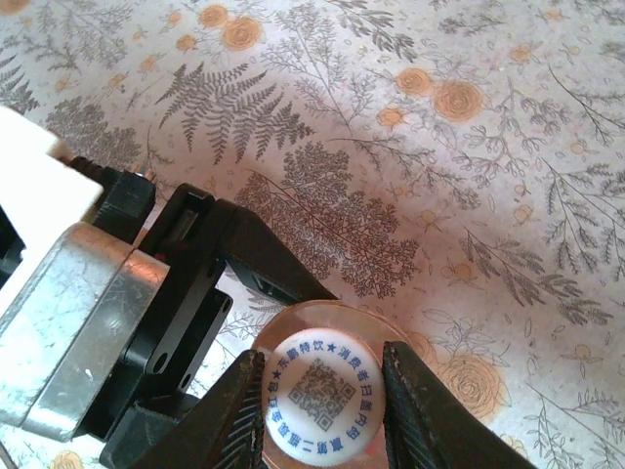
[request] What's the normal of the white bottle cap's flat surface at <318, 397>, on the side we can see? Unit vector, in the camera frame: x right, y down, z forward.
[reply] (-0.08, -0.23, -0.97)
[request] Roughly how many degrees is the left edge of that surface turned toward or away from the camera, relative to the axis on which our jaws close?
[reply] 4 degrees away from the camera
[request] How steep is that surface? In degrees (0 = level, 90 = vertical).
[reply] 6 degrees
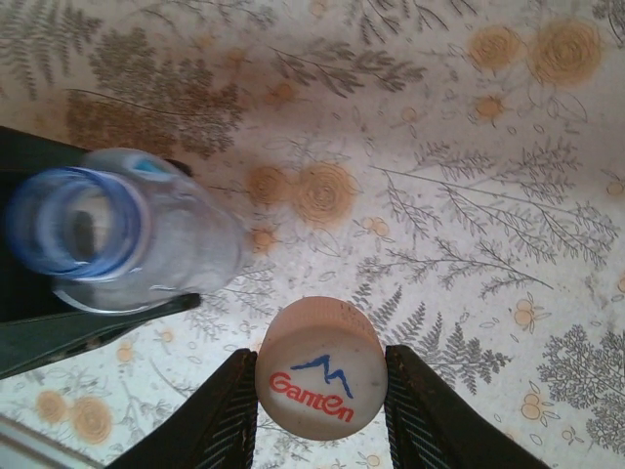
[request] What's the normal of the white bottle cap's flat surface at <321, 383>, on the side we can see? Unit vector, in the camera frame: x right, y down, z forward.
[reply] (0.00, 0.22, -0.98)
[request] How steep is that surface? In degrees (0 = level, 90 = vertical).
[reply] 17 degrees
